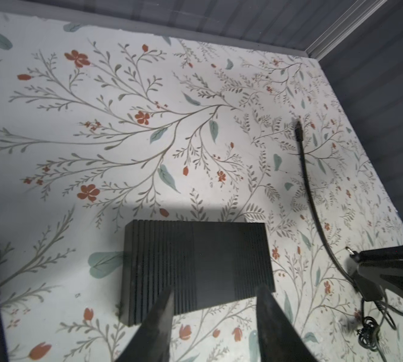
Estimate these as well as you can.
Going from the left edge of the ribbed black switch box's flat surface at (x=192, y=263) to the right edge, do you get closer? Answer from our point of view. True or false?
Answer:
False
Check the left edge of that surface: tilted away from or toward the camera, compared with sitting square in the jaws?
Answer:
Toward
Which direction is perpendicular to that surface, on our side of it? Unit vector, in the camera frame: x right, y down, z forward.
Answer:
(0.48, -0.33, -0.81)
